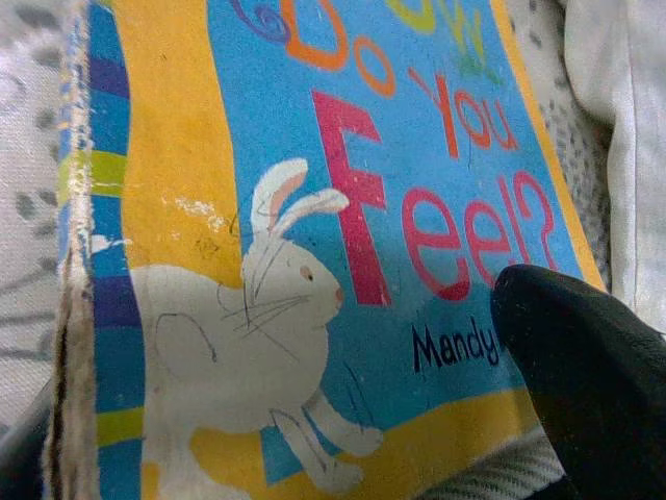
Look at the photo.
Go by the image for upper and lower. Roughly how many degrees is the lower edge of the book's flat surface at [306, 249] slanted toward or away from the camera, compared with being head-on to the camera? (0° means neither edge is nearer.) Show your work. Normal (right, down, forward): (0.57, -0.29, -0.77)
Result: Toward by 20°.
